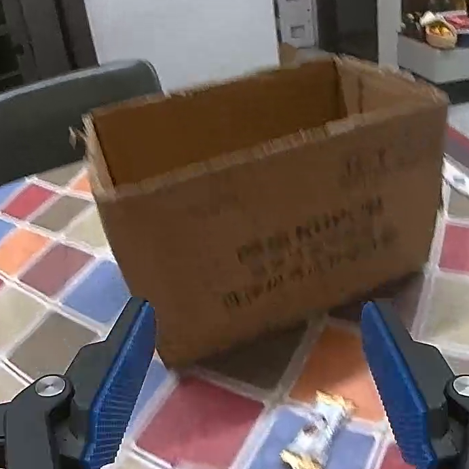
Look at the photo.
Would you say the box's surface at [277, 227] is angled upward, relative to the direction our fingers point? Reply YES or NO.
NO
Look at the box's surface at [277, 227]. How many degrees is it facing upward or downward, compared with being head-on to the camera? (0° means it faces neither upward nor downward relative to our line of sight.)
36 degrees down
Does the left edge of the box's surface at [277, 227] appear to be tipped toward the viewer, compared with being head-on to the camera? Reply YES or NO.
YES
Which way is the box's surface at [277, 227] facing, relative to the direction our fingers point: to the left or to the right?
right
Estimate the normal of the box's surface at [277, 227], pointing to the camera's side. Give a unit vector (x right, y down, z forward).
(0.33, 0.55, -0.77)
